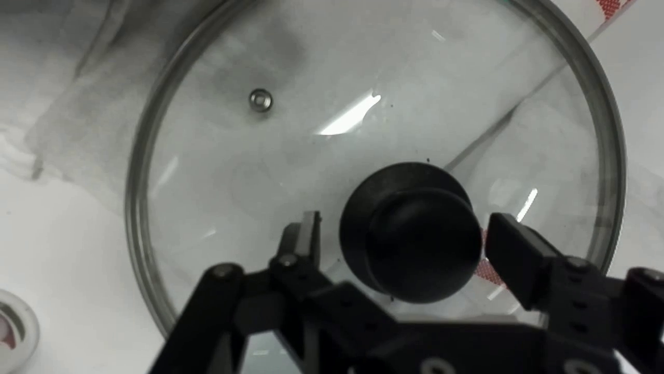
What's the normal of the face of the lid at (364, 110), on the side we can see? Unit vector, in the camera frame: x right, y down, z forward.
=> (0.10, 0.16, -0.98)
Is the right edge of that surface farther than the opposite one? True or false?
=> true
